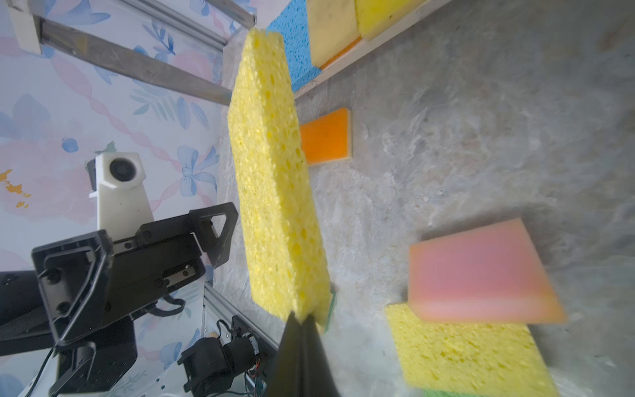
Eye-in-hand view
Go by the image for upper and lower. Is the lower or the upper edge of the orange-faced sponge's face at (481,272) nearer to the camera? The lower edge
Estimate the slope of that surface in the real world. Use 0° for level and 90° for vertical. 43°
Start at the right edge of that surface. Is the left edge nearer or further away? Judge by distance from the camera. Further away
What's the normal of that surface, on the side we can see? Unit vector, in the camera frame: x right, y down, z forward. (-0.66, -0.66, -0.36)
